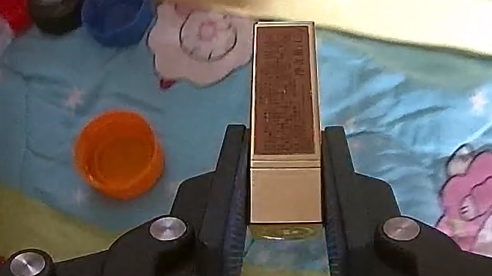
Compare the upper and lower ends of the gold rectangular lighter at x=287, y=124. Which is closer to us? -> The lower end.
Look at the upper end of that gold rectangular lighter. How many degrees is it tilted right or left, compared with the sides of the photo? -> 1° right.
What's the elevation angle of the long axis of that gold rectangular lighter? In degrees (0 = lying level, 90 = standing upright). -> 1°.
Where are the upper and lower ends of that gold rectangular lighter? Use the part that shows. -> x=288, y=22 and x=285, y=226
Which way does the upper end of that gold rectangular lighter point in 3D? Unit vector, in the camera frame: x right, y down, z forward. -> (0.06, -0.90, 0.43)
